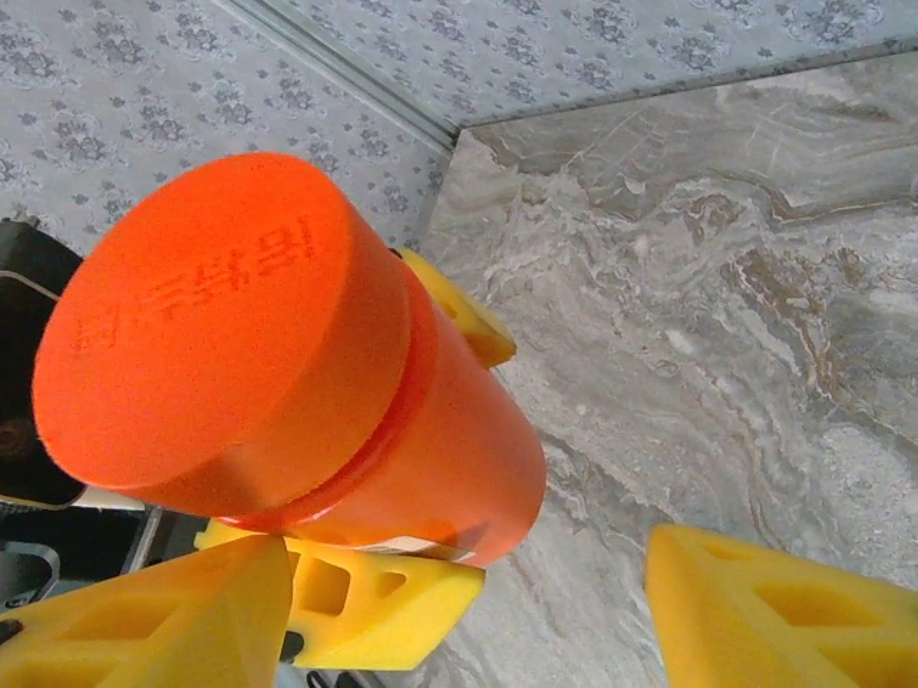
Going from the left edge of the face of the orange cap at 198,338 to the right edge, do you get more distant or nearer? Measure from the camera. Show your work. Normal (right, down, forward): (-0.32, -0.40, -0.86)
Result: nearer
